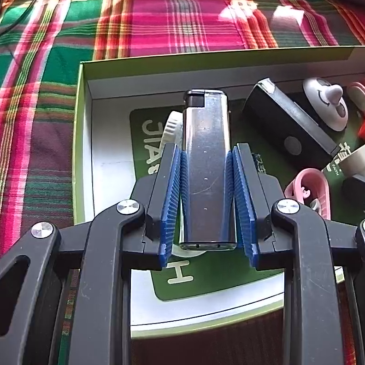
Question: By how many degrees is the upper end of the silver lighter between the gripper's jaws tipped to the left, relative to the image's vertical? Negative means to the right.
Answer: 1

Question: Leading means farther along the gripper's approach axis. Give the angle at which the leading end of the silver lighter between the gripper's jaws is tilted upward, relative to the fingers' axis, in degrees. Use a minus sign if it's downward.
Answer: 30

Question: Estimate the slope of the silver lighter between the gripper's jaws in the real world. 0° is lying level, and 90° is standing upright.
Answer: 1 degree

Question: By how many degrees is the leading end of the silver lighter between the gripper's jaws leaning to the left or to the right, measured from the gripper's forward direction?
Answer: To the left by 1 degree

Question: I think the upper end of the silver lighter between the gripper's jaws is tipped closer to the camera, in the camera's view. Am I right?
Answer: No

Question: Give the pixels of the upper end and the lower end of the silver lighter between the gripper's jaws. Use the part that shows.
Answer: (205,89) and (208,250)

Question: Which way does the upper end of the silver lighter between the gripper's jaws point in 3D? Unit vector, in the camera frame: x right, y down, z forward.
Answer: x=0.03, y=-0.91, z=0.40

